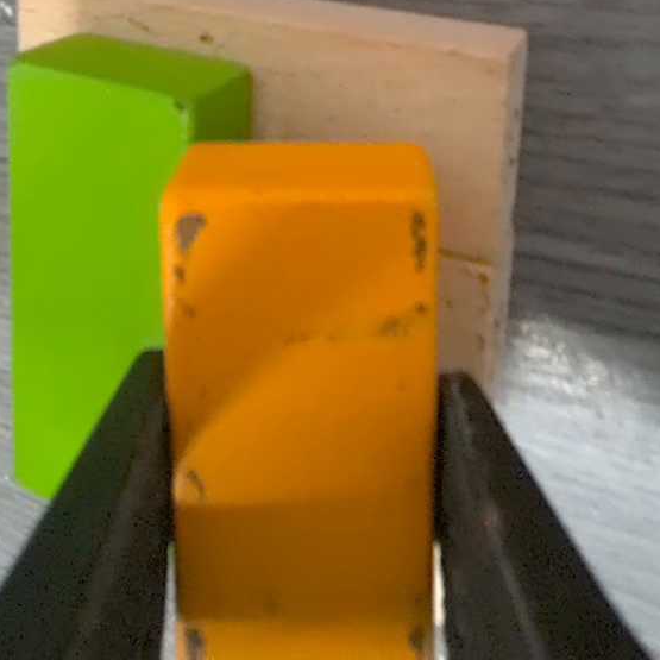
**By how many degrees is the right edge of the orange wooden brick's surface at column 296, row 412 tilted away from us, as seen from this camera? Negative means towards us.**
-5

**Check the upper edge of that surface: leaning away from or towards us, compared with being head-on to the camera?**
Towards

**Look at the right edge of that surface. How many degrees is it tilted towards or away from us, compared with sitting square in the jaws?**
Towards by 4°

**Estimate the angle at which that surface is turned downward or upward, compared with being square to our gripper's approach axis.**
Up by 19°

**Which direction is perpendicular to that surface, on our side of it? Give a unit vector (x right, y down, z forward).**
(-0.03, 0.52, -0.85)

